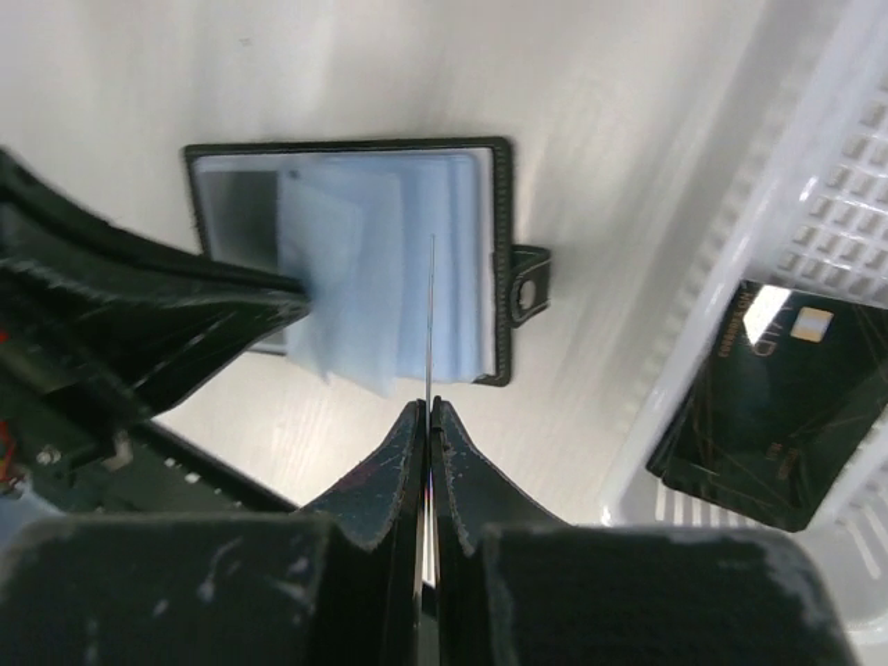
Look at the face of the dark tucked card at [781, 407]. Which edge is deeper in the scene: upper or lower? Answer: lower
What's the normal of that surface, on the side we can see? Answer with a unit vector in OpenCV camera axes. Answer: x=-0.35, y=0.38, z=-0.86
